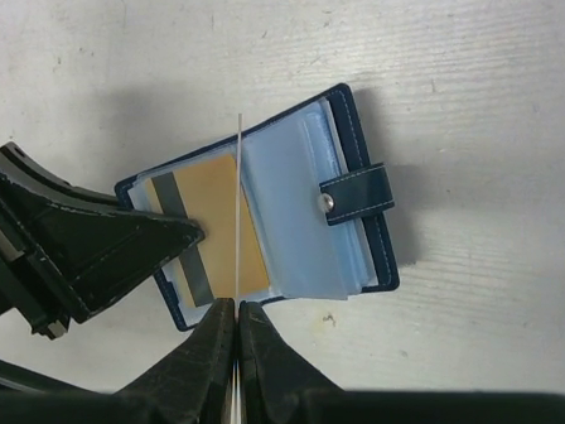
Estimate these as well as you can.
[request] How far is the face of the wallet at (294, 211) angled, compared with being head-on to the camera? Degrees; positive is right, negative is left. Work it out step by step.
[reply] Normal (right, down, forward): [-0.62, 0.14, -0.77]
Result: -38
